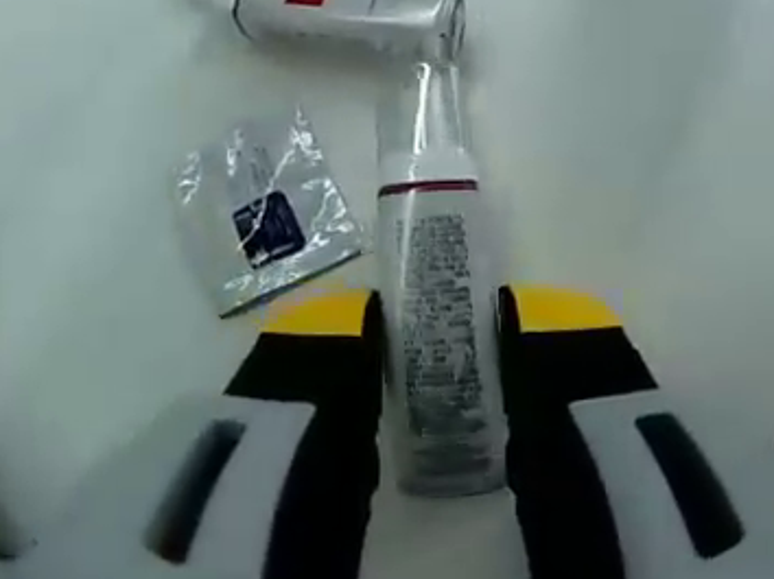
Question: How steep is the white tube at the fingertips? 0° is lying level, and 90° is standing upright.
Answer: 7 degrees

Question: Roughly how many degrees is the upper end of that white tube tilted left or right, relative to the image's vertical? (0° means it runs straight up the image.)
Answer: left by 4 degrees

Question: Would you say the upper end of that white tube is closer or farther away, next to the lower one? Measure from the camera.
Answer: farther away

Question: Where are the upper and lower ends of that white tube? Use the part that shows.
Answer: (419, 64) and (453, 495)

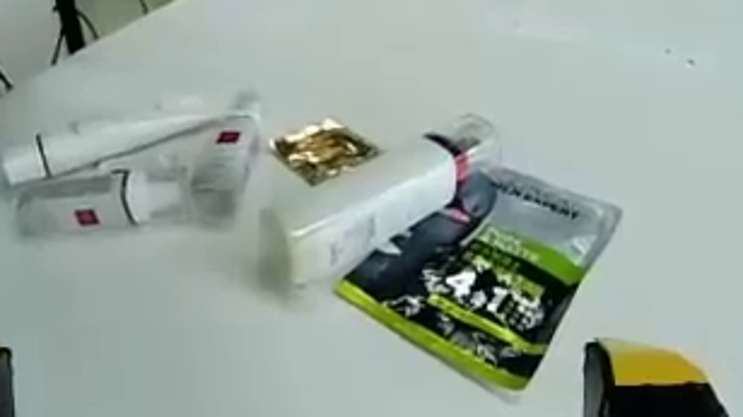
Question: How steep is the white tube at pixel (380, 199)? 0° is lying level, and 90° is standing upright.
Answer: 2 degrees

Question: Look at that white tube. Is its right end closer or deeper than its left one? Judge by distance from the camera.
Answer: deeper

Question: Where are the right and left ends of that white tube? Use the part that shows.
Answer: (492, 129) and (264, 265)

